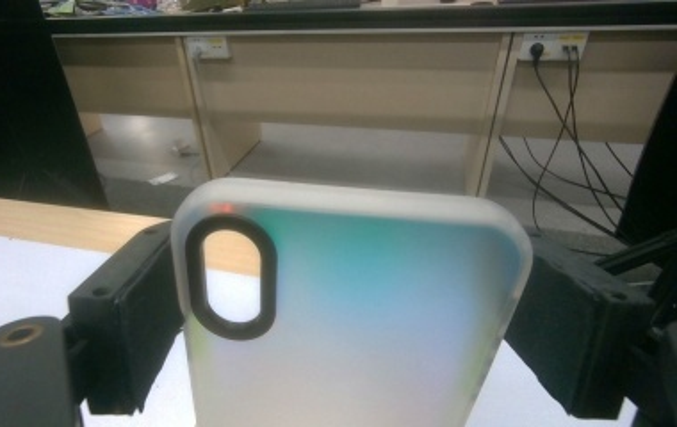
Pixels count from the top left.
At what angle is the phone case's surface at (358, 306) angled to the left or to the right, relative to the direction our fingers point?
4° left
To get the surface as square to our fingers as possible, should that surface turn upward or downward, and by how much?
Turn it 8° up
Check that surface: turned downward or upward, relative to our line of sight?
Down
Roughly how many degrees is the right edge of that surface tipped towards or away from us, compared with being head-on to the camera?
5° away
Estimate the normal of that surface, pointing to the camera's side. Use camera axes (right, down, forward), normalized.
[0.03, 0.44, -0.90]
